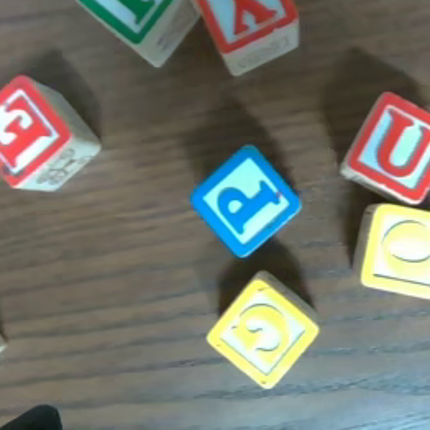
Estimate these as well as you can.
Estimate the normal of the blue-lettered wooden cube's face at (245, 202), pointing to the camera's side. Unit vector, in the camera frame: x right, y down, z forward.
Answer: [-0.16, 0.01, -0.99]
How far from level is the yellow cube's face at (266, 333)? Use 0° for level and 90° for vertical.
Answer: 1 degree.
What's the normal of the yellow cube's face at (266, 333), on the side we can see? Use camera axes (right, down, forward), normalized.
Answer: [-0.15, 0.01, -0.99]
